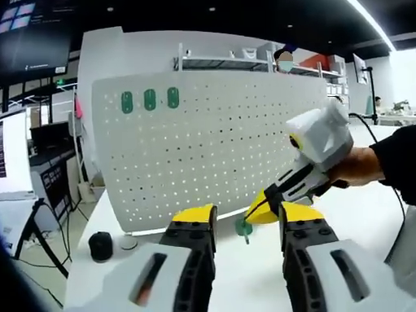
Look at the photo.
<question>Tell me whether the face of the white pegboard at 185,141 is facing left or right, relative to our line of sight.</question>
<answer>Right.</answer>
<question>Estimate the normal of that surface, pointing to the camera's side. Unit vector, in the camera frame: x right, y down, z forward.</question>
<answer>[0.27, 0.21, -0.94]</answer>
